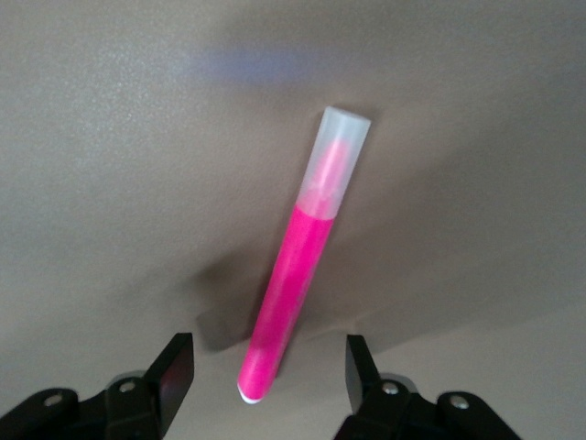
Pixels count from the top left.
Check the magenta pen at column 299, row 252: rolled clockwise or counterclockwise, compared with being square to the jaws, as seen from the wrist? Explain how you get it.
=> Ends: lower column 246, row 402; upper column 348, row 112
Axis, upper to lower (right, down, forward): (-0.30, 0.90, 0.31)
Fingers: (0.00, -0.11, 0.99)
Result: clockwise
